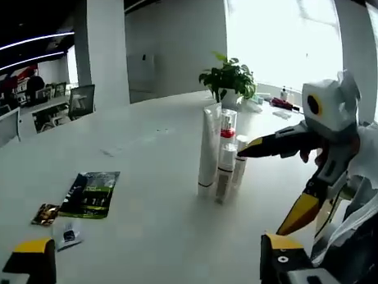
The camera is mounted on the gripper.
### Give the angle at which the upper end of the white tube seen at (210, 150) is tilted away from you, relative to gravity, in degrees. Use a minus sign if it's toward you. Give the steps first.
Ends: upper (213, 103); lower (204, 196)
Axis, lower to upper (right, down, forward): [0.03, -0.92, -0.38]
Up: [0.03, -0.91, -0.41]
Result: 2

